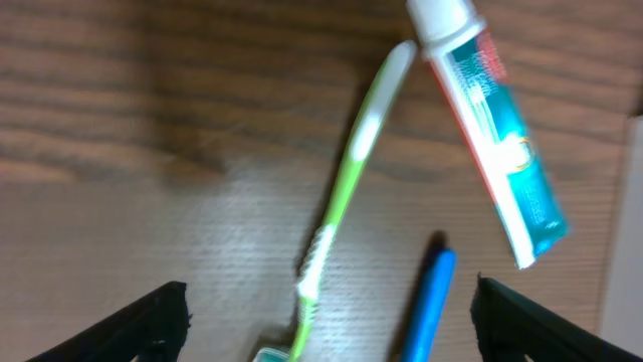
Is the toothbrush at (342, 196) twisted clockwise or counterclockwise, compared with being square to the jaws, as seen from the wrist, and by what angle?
Clockwise by 19 deg
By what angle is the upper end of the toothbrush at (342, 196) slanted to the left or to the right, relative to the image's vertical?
To the right by 20 deg
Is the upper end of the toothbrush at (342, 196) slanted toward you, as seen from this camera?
Yes
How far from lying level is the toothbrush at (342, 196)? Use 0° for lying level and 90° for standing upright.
0 deg
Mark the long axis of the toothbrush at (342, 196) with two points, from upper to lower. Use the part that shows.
(400, 37) and (282, 358)
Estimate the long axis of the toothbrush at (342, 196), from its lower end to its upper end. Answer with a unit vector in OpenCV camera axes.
[0.32, -0.92, -0.22]
